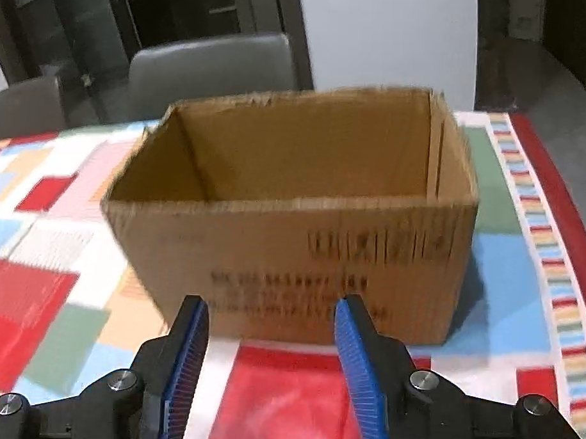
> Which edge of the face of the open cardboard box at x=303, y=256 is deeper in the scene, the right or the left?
the left edge
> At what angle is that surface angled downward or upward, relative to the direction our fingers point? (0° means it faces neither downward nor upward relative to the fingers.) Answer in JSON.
{"direction": "down", "degrees": 26}
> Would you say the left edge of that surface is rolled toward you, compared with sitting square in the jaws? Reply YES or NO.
NO
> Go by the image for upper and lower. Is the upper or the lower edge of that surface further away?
the lower edge
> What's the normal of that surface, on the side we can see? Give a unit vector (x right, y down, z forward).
[-0.15, 0.68, -0.72]
